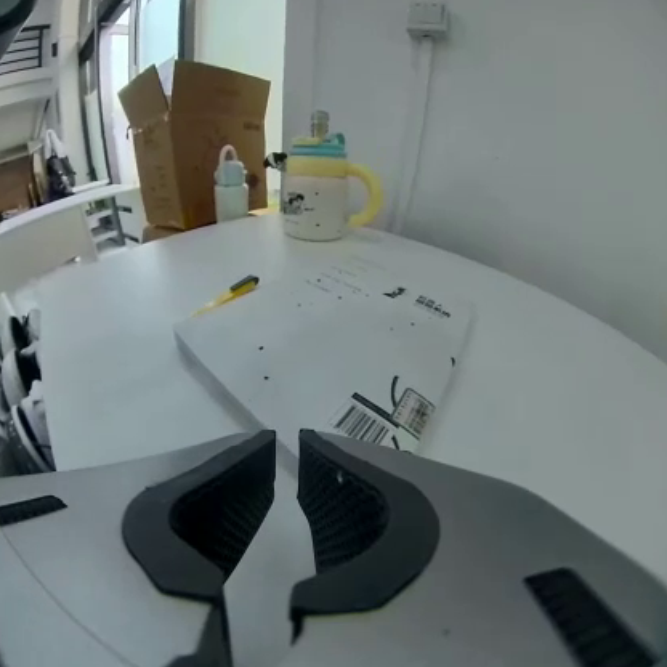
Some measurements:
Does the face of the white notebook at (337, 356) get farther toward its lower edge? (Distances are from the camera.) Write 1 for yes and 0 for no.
0
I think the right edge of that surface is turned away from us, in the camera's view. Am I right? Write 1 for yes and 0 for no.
1
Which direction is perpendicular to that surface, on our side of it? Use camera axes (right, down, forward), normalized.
x=0.14, y=-0.76, z=-0.63
